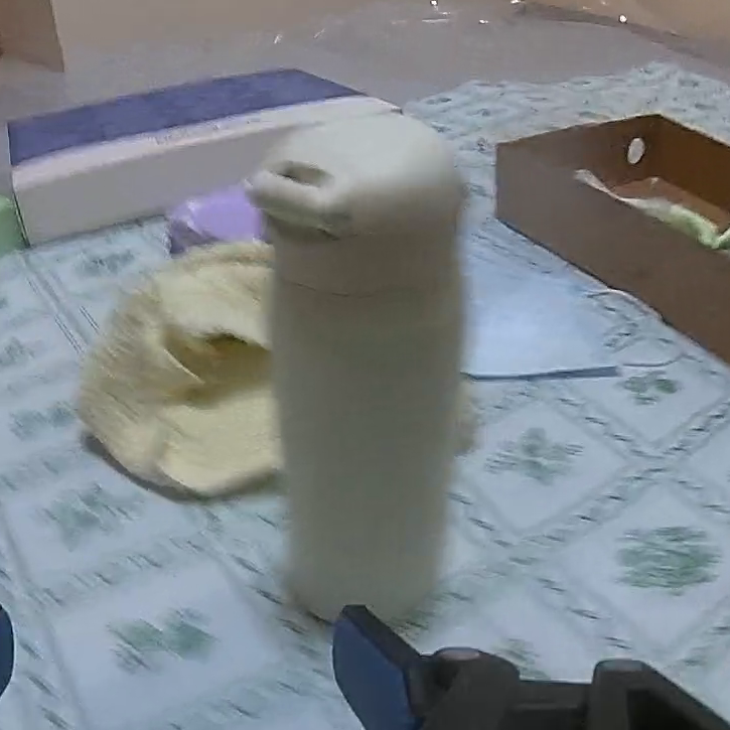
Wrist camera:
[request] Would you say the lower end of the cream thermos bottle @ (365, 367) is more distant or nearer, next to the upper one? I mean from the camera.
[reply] More distant.
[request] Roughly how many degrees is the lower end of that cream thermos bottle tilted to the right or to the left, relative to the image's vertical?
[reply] Left by 2 deg.
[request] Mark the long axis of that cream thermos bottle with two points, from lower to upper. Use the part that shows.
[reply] (349, 620) and (366, 113)
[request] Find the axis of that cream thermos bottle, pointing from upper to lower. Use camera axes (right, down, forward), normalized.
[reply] x=-0.03, y=0.87, z=0.49
